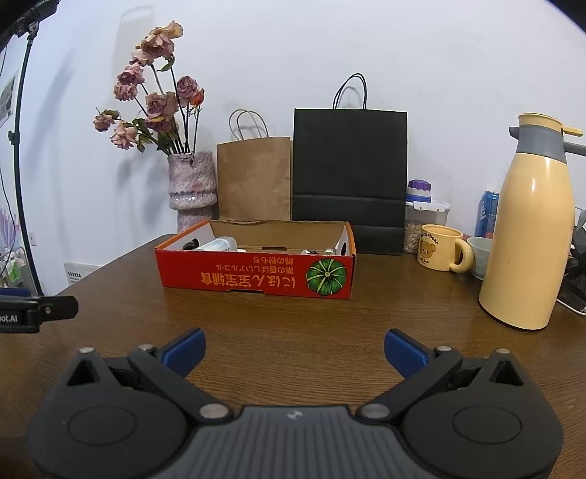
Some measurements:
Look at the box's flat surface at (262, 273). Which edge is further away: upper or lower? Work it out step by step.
Normal (right, down, forward): (-0.14, 0.33, -0.93)
Result: the lower edge
